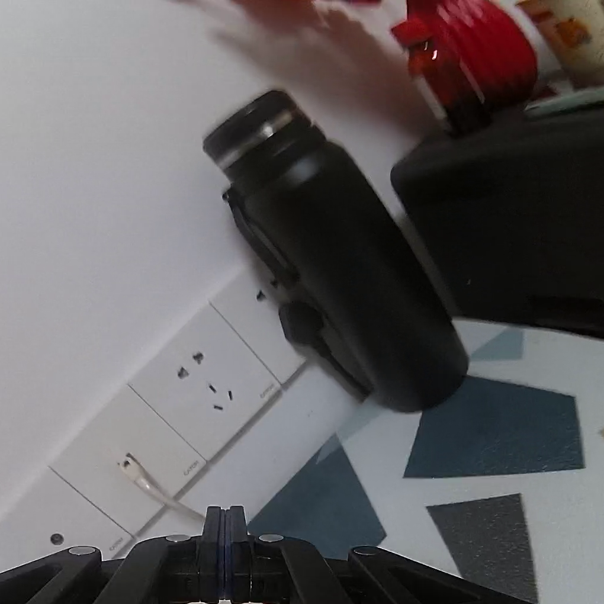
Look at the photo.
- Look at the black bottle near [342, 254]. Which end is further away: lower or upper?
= lower
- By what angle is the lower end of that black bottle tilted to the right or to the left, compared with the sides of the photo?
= 35 deg right
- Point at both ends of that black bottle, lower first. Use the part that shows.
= [435, 404] and [231, 116]
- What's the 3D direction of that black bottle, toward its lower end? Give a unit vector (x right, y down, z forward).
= (0.57, 0.76, 0.31)
